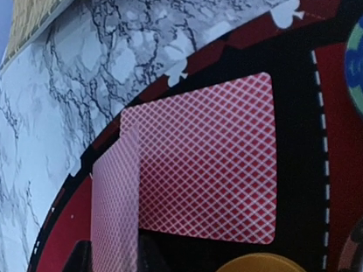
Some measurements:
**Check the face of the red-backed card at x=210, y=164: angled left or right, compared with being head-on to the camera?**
left

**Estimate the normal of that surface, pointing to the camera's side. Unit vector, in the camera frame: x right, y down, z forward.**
x=-0.63, y=-0.15, z=-0.76

